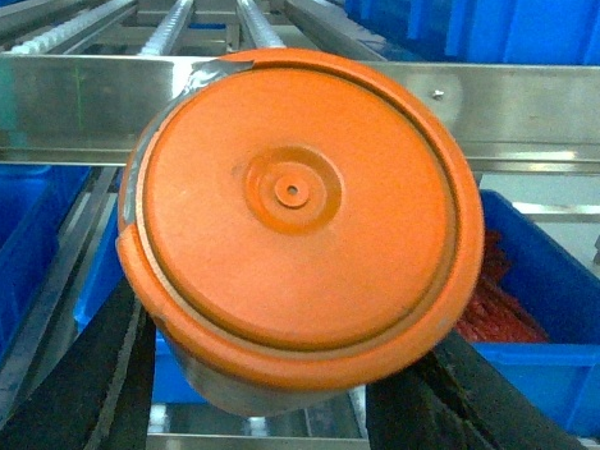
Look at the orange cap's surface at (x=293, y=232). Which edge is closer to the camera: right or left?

left

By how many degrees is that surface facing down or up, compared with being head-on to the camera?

4 degrees up

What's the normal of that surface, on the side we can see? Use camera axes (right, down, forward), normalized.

x=0.17, y=-0.08, z=-0.98

